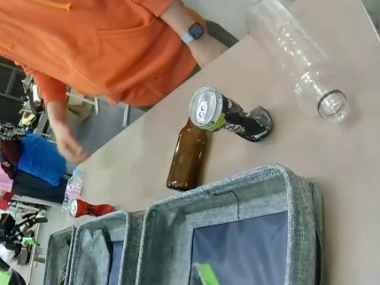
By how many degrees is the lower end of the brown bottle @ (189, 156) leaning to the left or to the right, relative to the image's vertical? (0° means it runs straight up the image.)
left by 15°
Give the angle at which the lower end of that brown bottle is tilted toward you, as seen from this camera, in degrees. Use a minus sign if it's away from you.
11
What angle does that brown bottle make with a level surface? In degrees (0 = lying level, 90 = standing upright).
2°
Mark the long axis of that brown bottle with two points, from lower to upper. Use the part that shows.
(179, 191) and (197, 121)
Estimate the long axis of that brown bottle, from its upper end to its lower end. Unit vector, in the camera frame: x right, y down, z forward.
[-0.25, 0.94, -0.23]
